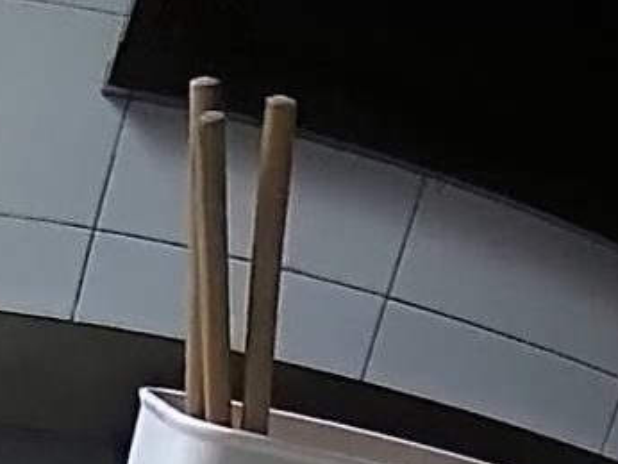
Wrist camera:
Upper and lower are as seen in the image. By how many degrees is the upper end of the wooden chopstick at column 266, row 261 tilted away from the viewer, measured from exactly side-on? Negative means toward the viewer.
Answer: -23
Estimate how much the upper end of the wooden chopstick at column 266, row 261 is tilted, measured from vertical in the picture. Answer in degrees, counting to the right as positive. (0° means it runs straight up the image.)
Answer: 5
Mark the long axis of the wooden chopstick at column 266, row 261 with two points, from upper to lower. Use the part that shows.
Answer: column 281, row 95 and column 253, row 431
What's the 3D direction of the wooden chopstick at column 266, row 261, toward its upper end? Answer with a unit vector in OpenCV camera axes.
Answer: (0.10, -0.93, -0.36)
